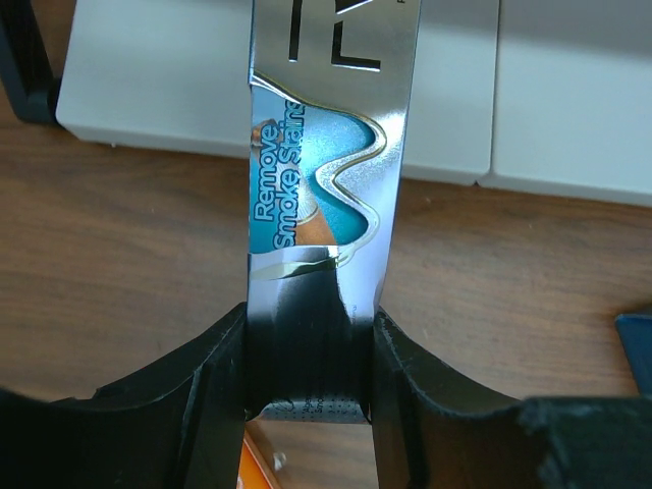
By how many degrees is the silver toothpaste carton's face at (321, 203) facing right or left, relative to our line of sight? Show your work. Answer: Normal (right, down, forward): x=0.05, y=0.15, z=-0.99
Result: 2 degrees right
